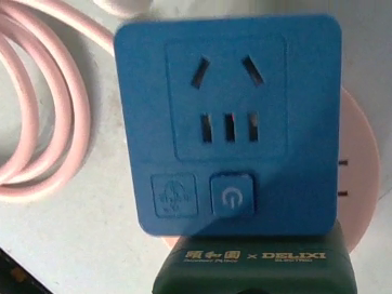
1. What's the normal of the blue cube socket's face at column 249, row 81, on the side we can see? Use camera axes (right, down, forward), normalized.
(-0.19, 0.16, -0.97)
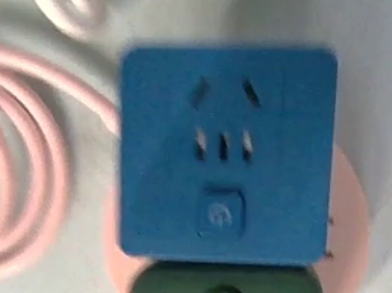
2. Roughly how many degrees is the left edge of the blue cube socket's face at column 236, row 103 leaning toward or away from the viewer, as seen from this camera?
Away from the viewer by 2°
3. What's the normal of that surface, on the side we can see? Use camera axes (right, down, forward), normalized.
(-0.10, -0.04, -0.99)
